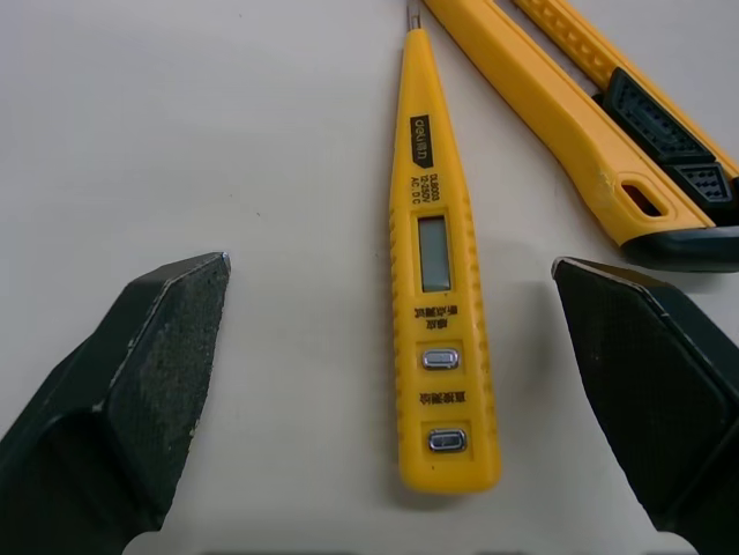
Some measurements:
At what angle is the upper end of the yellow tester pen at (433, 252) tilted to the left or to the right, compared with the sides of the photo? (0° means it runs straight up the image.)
5 deg left
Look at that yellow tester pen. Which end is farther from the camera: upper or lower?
upper
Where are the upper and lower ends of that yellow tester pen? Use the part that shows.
(410, 1) and (454, 492)
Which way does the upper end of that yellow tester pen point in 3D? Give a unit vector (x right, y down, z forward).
(-0.02, -0.90, 0.43)
